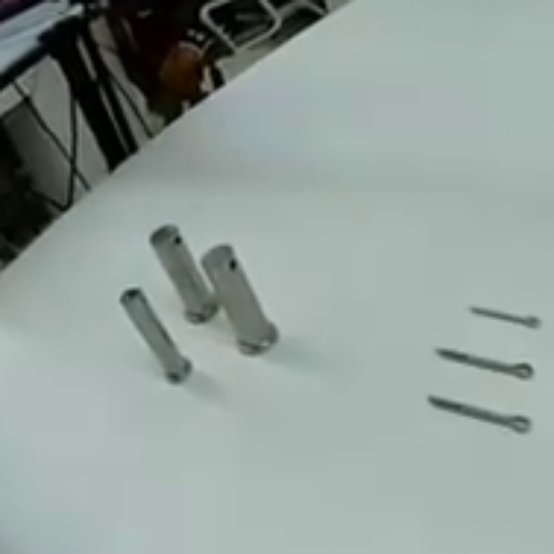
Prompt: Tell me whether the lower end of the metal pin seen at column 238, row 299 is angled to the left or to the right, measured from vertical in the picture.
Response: to the right

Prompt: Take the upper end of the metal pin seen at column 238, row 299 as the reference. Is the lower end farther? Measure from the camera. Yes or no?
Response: yes

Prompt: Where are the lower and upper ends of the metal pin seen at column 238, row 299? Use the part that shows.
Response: column 263, row 350 and column 213, row 248

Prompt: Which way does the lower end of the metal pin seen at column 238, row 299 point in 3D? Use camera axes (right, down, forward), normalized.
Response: [0.33, 0.76, 0.55]

